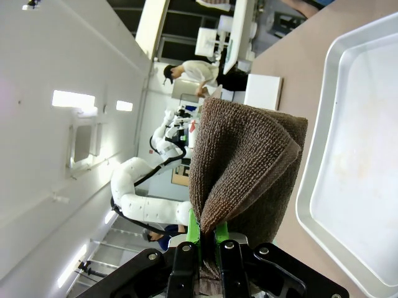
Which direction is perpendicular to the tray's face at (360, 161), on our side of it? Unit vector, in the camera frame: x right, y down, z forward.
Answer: [-0.98, -0.17, -0.08]
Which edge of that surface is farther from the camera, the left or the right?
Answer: Left.
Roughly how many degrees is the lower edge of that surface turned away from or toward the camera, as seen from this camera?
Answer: 13° toward.
